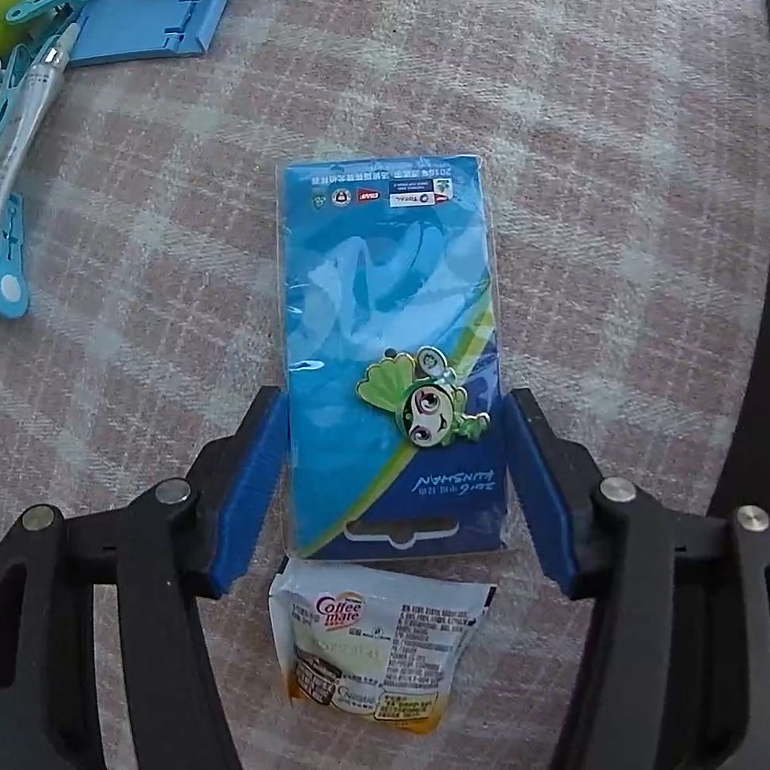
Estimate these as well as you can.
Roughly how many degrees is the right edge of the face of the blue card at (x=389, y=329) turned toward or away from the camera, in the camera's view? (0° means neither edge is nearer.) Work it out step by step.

Normal (right, down, forward): x=-0.05, y=0.02, z=-1.00
Result: 2° toward

